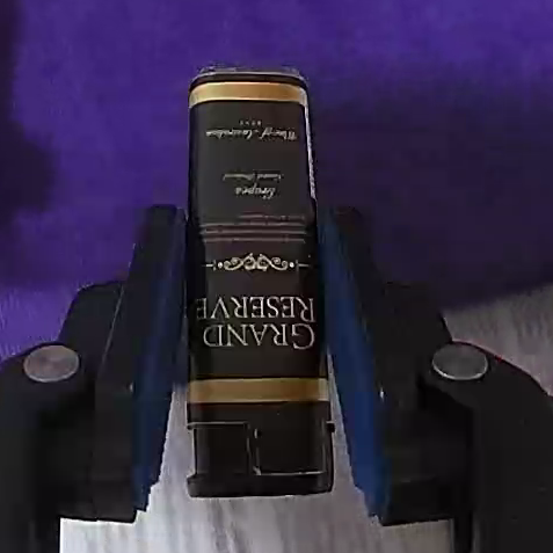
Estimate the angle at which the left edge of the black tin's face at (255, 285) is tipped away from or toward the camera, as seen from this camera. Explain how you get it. Normal (right, down, forward): [0.15, -0.22, -0.96]
Result: 7° toward the camera
